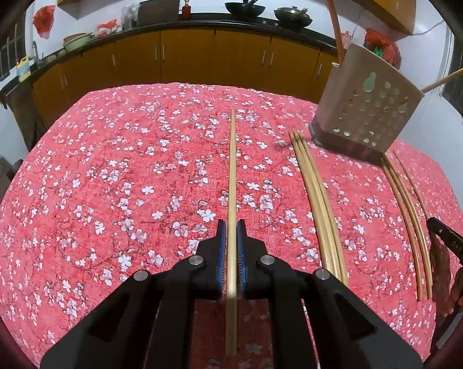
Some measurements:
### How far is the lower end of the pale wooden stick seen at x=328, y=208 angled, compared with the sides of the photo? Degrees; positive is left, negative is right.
-17

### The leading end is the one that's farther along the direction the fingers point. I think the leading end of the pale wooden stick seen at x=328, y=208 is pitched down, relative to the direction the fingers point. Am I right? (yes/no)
no

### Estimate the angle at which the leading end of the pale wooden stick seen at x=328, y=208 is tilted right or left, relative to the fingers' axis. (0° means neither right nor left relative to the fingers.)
right by 1°

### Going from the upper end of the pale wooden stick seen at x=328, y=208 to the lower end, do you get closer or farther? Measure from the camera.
closer

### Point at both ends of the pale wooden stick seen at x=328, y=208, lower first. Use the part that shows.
x=345, y=286 and x=299, y=132

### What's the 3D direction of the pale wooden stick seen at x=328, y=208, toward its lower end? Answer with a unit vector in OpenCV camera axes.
(-0.01, 0.79, -0.62)

